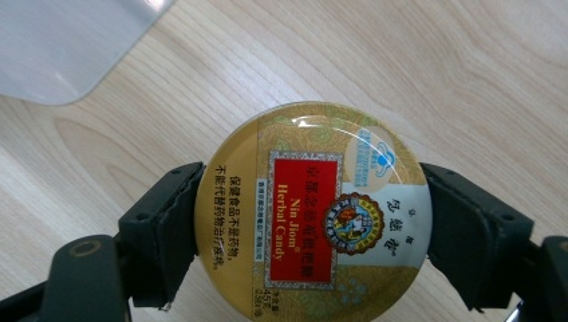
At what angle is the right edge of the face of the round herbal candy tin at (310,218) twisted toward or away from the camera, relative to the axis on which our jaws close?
1° toward the camera

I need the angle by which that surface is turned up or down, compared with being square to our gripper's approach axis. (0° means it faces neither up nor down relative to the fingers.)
15° up

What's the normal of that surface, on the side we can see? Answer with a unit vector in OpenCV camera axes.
x=-0.01, y=0.05, z=-1.00

